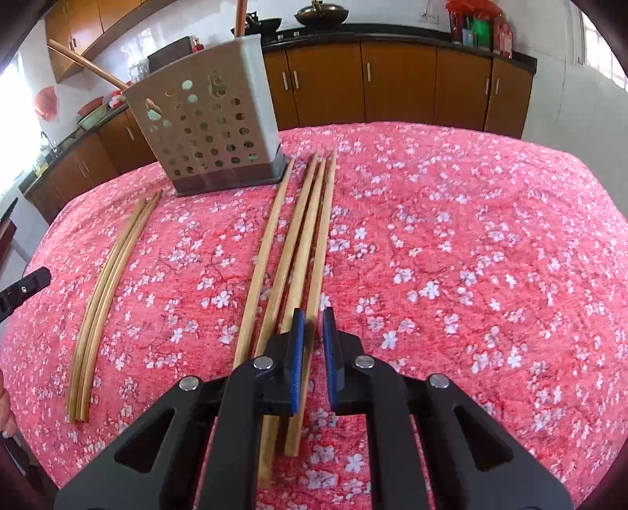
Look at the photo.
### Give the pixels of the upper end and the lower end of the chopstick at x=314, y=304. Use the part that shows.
x=333, y=148 and x=292, y=457

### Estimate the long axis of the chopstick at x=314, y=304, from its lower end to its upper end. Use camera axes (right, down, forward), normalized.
(0.12, -0.79, 0.61)

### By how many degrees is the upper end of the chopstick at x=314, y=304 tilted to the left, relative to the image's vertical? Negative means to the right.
-8

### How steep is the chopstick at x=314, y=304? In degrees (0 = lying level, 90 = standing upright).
0°.

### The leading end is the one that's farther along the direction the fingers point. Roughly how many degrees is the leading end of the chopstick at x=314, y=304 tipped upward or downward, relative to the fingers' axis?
Up by 38°.

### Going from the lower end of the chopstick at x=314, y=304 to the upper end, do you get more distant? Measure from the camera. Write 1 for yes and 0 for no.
1

